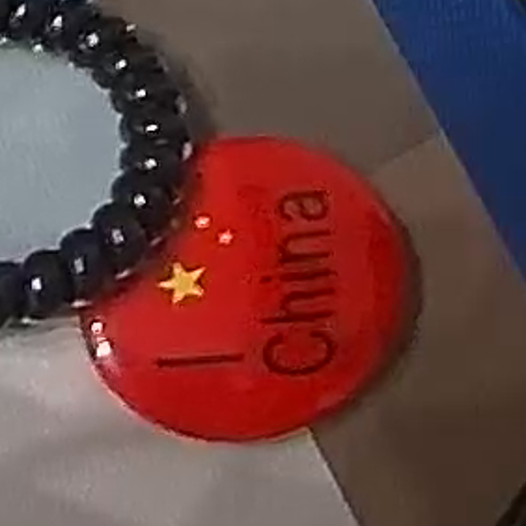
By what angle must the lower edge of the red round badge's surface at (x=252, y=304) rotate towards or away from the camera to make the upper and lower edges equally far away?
Turn it away from the camera by 10 deg
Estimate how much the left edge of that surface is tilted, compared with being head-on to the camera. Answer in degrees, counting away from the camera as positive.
-15
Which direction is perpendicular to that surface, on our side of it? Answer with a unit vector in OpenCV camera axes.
x=0.27, y=-0.20, z=-0.94
